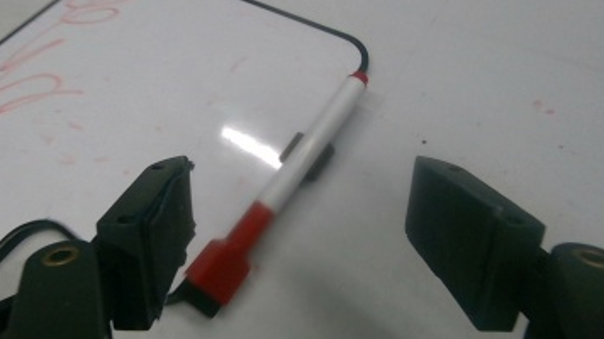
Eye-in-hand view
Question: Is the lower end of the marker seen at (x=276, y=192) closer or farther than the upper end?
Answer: Closer

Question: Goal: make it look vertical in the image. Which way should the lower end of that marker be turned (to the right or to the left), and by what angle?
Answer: Turn it 36° right

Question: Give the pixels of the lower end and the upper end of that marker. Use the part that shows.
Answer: (x=185, y=315) and (x=364, y=73)

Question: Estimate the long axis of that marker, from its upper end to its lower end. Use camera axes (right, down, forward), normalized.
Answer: [-0.53, 0.74, -0.42]

